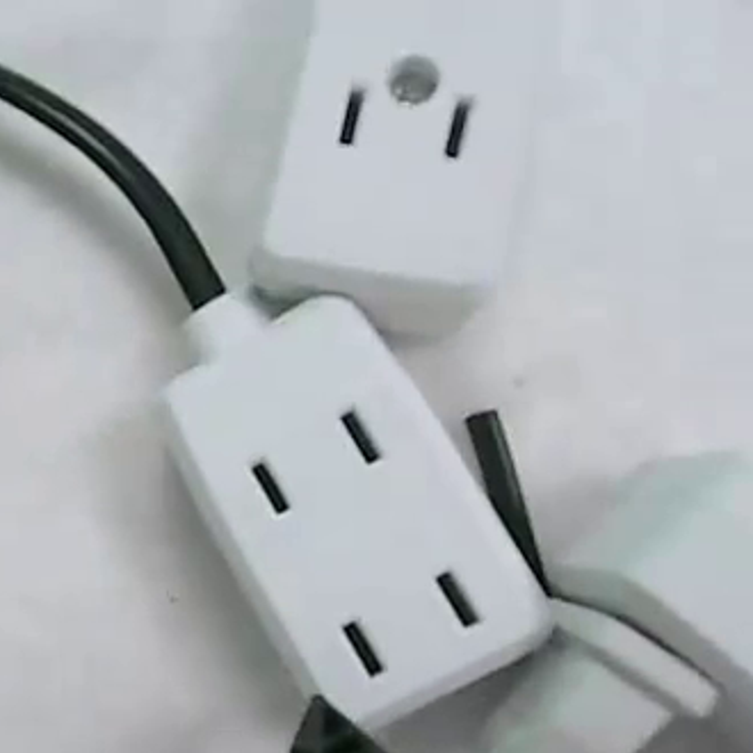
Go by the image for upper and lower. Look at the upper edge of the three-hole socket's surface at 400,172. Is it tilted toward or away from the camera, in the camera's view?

Away.

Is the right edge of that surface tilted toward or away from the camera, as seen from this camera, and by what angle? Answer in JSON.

{"direction": "away", "degrees": 8}

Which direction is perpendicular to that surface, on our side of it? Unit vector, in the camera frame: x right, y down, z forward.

(0.12, -0.15, -0.98)

